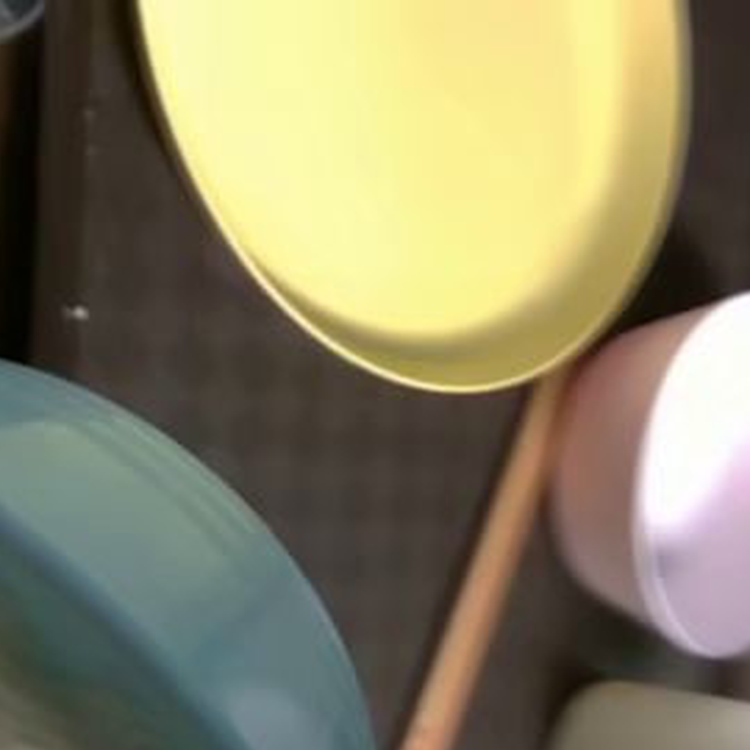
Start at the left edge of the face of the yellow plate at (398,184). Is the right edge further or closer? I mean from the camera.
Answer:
Further
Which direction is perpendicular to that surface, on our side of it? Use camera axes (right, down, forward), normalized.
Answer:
[0.62, 0.01, -0.78]
